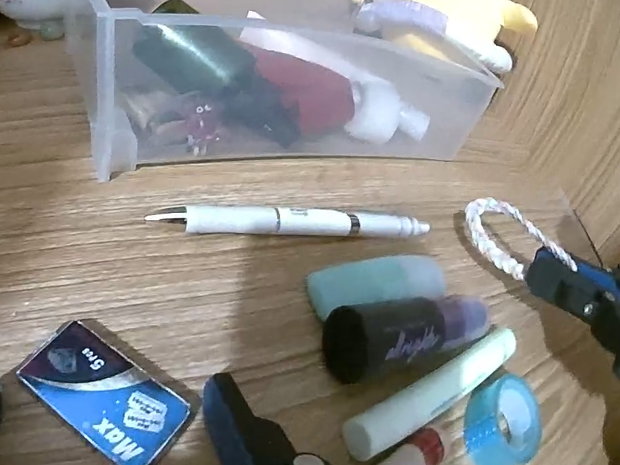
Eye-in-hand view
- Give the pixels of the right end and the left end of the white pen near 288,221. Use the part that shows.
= 429,229 and 145,218
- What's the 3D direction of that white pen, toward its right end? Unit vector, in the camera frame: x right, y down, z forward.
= x=0.88, y=0.02, z=0.48
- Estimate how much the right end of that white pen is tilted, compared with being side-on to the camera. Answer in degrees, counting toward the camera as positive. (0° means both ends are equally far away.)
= -30
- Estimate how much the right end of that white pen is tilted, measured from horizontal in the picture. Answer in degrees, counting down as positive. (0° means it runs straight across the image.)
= 2
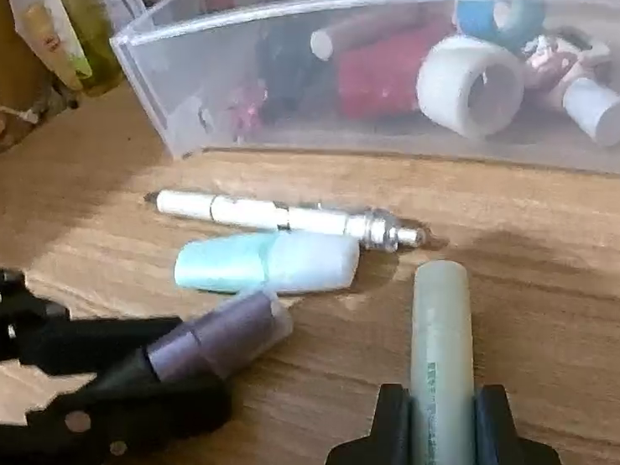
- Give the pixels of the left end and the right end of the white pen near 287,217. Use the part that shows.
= 145,199 and 429,237
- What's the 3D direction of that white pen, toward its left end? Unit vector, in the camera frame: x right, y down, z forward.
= x=-0.82, y=-0.13, z=0.55
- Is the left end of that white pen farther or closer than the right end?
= Farther
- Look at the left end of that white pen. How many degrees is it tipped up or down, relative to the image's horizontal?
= Up by 8°
